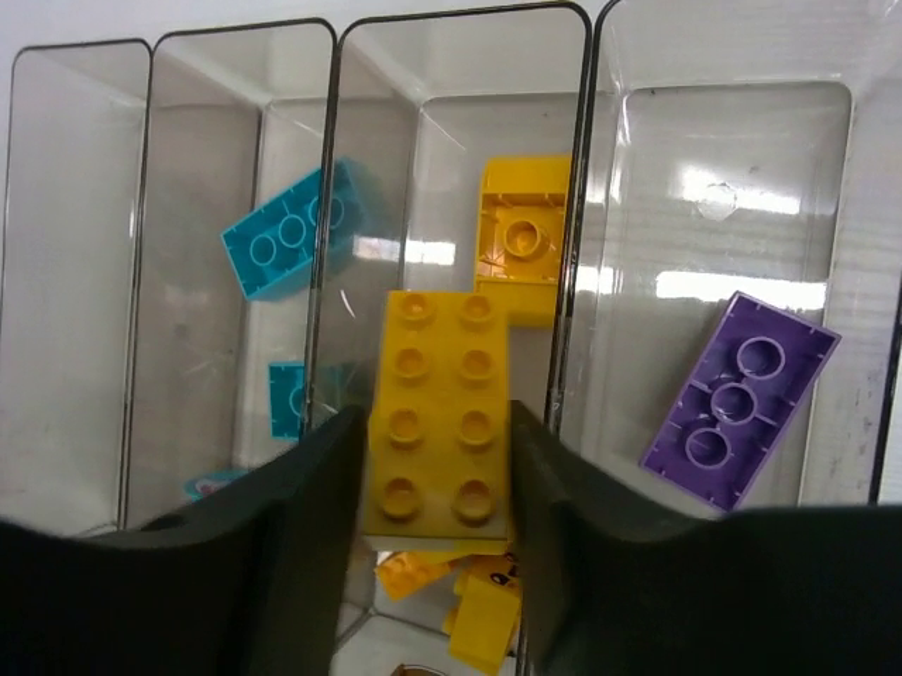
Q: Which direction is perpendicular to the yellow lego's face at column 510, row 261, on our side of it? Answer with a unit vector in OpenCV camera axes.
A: [-0.36, 0.02, -0.93]
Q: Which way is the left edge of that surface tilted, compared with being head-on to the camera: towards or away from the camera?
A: away from the camera
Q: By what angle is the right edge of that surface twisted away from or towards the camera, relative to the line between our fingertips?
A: towards the camera by 21 degrees
